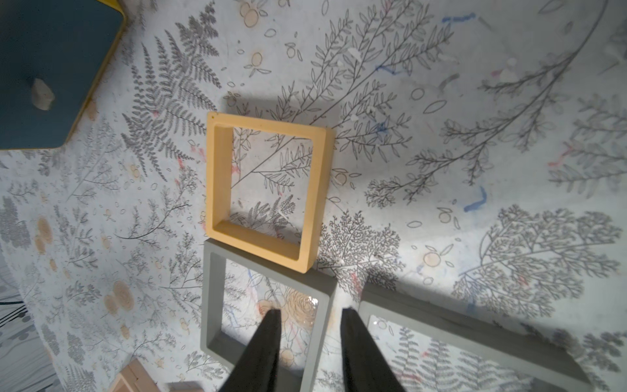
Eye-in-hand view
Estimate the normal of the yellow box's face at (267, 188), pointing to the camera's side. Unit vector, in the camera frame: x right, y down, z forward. [-0.35, 0.20, -0.91]
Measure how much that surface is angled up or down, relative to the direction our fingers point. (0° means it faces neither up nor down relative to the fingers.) up by 14 deg
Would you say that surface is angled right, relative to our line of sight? no
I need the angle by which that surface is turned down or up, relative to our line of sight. down by 12 deg
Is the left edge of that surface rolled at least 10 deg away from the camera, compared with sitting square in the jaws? yes
